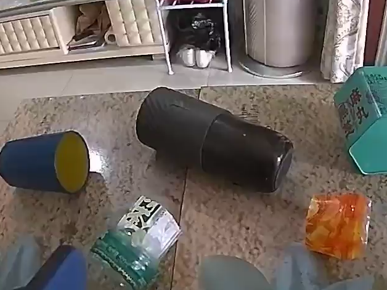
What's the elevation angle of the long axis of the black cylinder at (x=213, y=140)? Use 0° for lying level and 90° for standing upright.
6°

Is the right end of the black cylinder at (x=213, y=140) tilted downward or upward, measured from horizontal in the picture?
down

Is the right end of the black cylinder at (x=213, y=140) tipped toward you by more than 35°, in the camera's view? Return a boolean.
false

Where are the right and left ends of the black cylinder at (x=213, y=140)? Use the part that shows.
(x=287, y=170) and (x=140, y=108)

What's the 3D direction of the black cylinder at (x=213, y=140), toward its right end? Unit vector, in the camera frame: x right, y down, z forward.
x=0.85, y=0.37, z=-0.37

